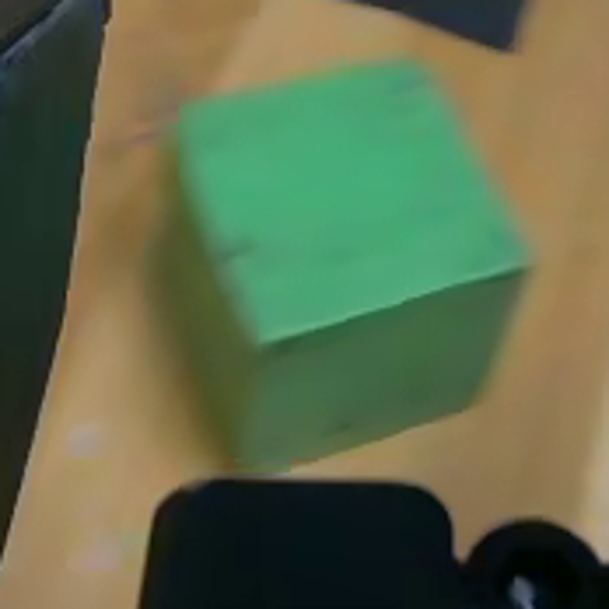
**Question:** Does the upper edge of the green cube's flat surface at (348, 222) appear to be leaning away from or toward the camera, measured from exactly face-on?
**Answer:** away

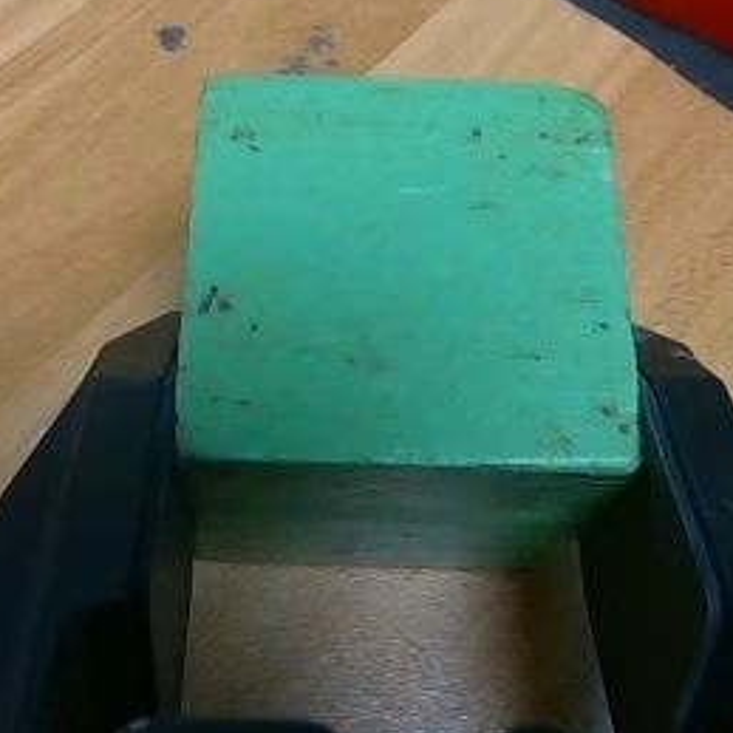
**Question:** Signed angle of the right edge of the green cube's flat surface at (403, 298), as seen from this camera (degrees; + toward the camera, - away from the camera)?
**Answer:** -7

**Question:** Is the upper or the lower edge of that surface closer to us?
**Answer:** lower

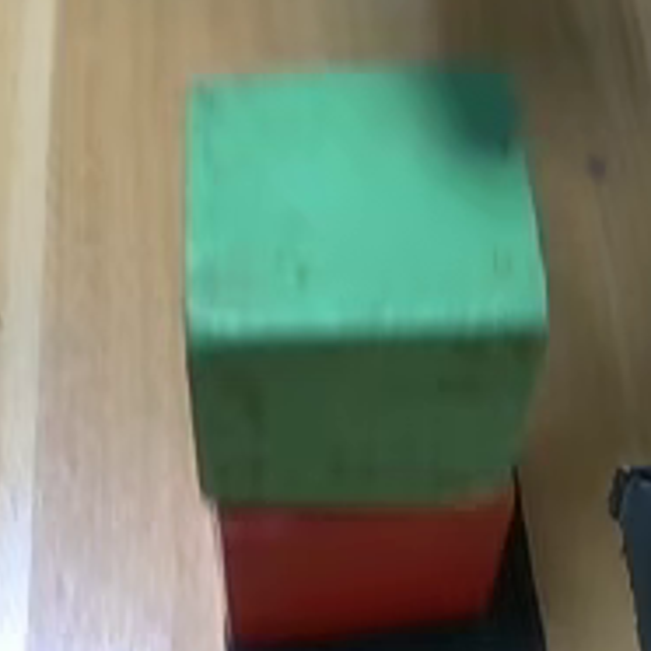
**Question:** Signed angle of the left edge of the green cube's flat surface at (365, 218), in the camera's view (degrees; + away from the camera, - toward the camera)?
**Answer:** -5

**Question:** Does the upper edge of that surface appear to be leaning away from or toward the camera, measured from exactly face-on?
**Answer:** away

